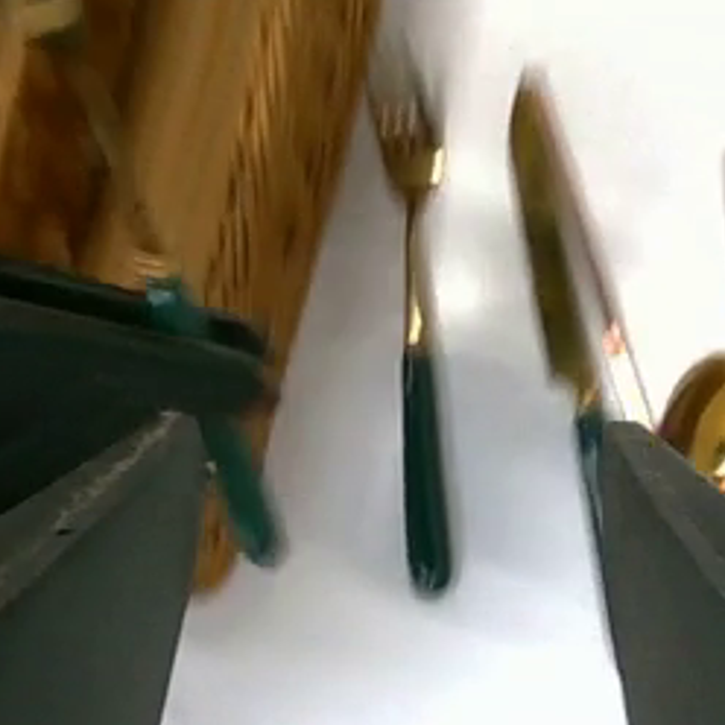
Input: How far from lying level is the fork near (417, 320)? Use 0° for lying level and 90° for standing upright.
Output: 3 degrees
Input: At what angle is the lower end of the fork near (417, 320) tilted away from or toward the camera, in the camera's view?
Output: toward by 12 degrees
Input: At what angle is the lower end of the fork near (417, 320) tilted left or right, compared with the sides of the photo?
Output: right by 3 degrees
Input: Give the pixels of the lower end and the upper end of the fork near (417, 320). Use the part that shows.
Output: (430, 595) and (405, 48)
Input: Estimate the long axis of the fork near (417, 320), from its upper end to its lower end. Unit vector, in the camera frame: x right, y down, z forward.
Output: (0.03, 0.99, -0.16)
